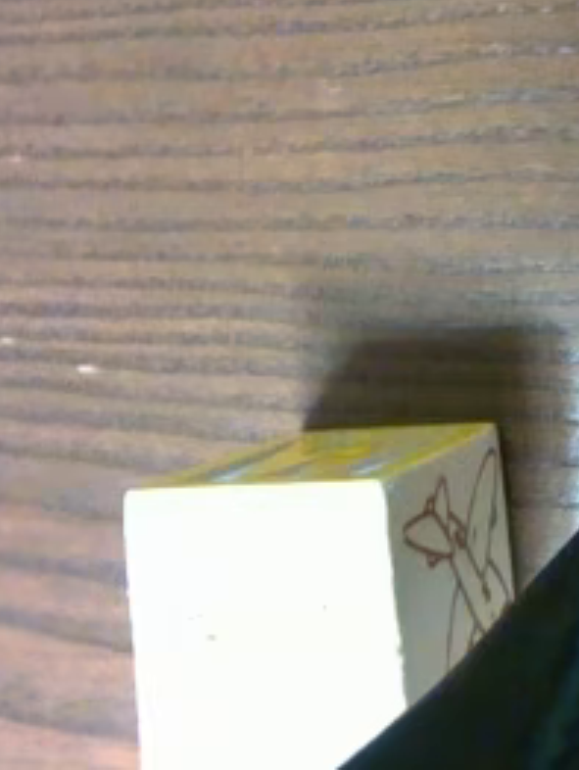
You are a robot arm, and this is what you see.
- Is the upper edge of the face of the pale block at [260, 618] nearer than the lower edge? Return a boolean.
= true
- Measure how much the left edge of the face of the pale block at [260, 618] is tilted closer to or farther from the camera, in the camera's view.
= farther by 38°
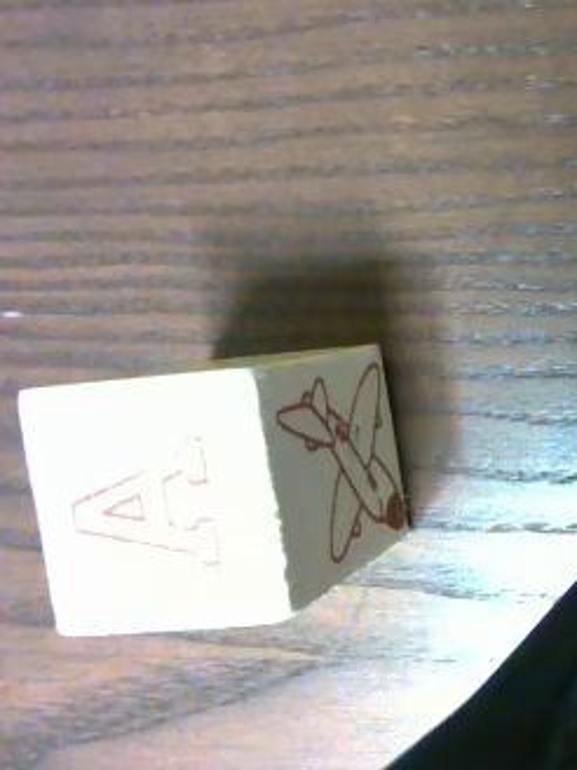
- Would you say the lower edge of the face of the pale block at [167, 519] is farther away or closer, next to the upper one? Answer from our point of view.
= farther away
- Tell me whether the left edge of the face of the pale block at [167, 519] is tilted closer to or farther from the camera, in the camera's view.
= farther
